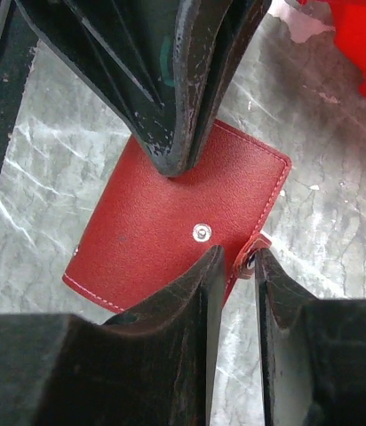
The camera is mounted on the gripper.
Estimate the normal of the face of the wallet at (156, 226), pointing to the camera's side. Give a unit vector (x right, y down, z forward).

[-0.19, -0.04, -0.98]

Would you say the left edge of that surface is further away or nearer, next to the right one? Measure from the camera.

Further away

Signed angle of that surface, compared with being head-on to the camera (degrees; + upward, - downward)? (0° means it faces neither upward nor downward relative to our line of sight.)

0

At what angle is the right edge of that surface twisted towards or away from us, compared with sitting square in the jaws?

0 degrees

